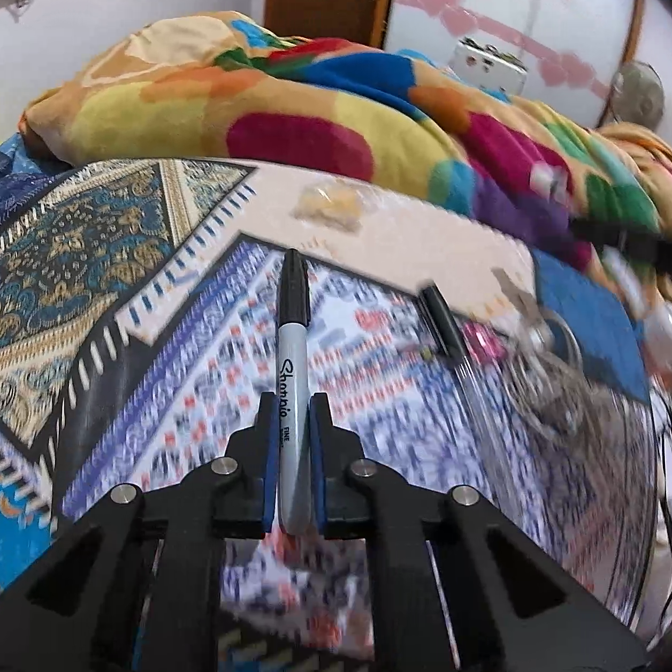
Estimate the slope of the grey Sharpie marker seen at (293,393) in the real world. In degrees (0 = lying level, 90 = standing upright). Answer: 1 deg
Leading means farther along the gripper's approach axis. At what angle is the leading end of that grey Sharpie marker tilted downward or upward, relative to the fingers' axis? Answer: 40 deg upward
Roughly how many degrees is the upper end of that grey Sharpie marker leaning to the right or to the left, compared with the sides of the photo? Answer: 0 deg
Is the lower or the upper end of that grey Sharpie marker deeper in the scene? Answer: the upper end
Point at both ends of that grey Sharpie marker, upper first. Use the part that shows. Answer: (293,250) and (293,535)
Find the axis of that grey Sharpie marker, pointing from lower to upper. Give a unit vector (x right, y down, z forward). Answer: (-0.07, -0.85, 0.53)
